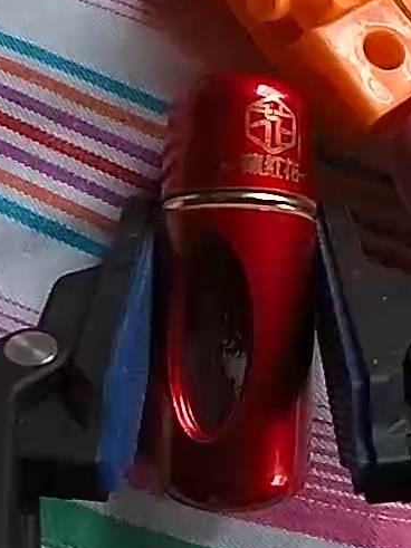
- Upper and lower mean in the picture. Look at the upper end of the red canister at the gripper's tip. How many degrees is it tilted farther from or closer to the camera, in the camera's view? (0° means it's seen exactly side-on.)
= Farther from the camera by 1 degree
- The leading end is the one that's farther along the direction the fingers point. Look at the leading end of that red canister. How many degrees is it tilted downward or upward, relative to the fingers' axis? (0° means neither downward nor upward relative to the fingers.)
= Upward by 53 degrees
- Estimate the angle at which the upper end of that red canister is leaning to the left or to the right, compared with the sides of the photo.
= To the right by 2 degrees
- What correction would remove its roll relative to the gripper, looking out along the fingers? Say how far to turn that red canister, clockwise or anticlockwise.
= Turn it anticlockwise by 2 degrees
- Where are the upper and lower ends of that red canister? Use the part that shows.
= x=241, y=74 and x=229, y=509
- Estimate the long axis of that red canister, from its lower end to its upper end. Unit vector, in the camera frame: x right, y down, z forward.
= [0.04, -1.00, 0.05]
